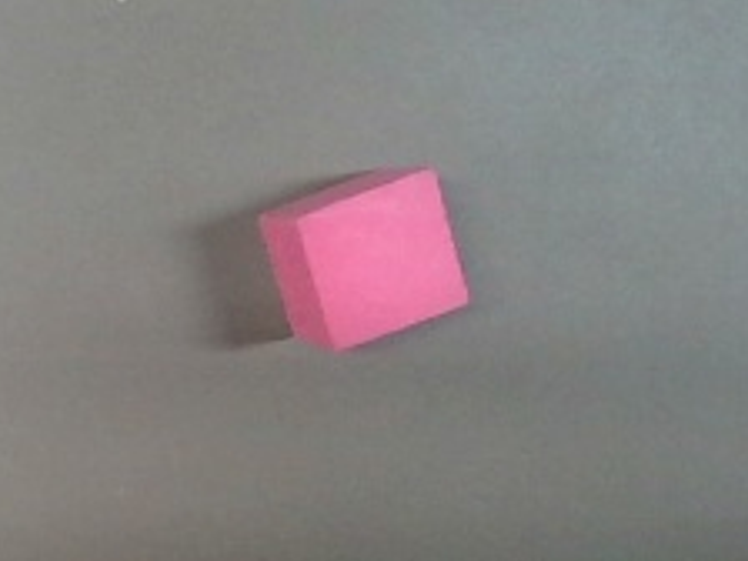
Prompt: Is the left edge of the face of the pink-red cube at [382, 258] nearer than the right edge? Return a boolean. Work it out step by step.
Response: Normal (right, down, forward): (0.32, 0.07, -0.94)
Result: true

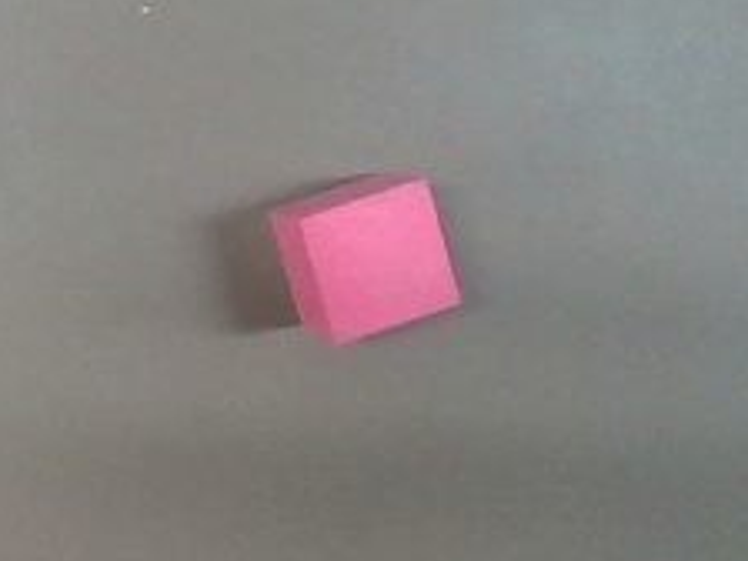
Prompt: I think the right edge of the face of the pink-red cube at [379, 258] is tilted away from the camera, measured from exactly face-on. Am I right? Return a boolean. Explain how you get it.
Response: Normal (right, down, forward): (0.29, 0.11, -0.95)
Result: true

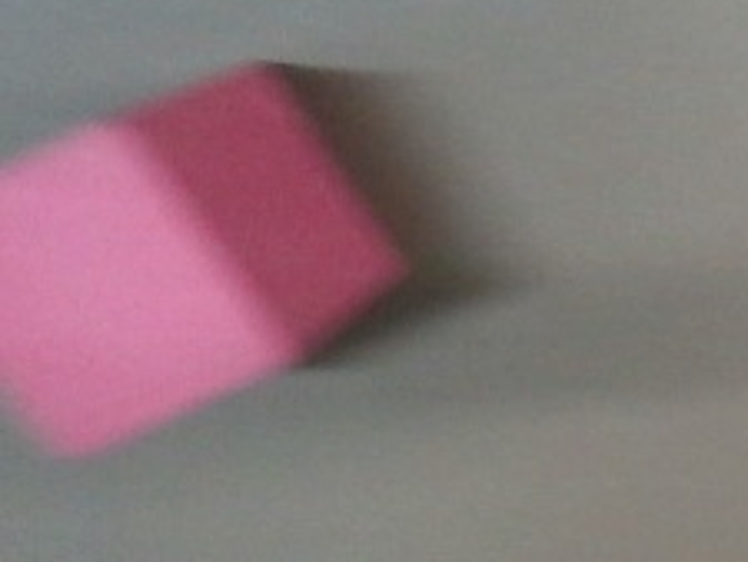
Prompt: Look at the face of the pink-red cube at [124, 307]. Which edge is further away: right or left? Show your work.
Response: Normal (right, down, forward): (-0.38, 0.35, -0.86)
Result: left

